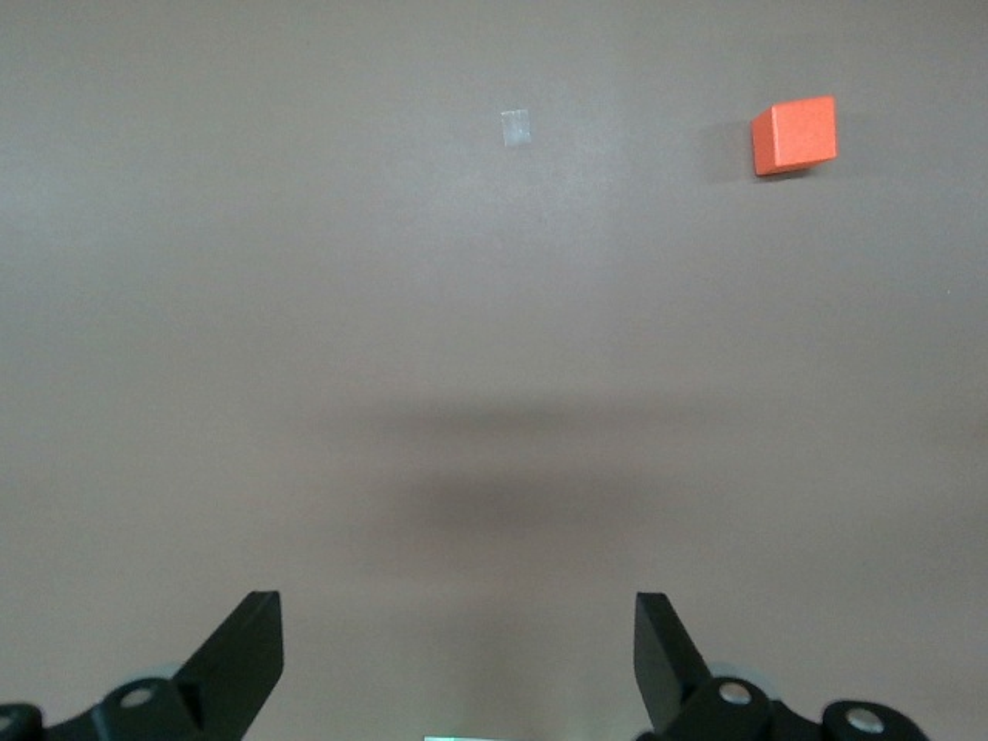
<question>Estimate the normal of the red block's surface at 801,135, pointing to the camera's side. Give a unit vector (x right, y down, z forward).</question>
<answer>[-0.04, 0.19, -0.98]</answer>
